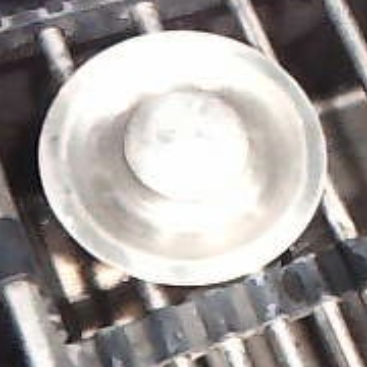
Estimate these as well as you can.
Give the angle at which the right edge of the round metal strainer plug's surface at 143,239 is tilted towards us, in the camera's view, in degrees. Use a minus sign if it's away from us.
4
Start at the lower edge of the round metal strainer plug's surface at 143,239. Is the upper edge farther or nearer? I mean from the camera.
farther
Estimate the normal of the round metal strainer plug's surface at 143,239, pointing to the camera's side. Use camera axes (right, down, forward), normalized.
[-0.03, -0.40, -0.92]
